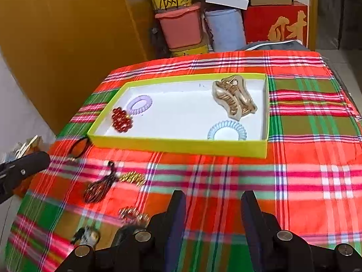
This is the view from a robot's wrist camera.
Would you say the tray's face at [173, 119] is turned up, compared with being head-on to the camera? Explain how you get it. Normal (right, down, forward): (-0.26, -0.67, -0.70)
Result: Yes
